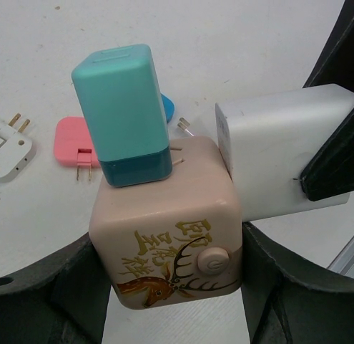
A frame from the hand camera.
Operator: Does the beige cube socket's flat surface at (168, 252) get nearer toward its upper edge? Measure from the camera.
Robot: yes
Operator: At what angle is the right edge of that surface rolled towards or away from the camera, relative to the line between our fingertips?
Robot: away by 6 degrees
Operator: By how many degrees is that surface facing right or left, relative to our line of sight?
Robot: right by 3 degrees
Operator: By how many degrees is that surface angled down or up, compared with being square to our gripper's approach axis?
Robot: up by 20 degrees
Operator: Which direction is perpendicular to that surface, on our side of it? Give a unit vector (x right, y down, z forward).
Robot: x=0.06, y=0.47, z=-0.88
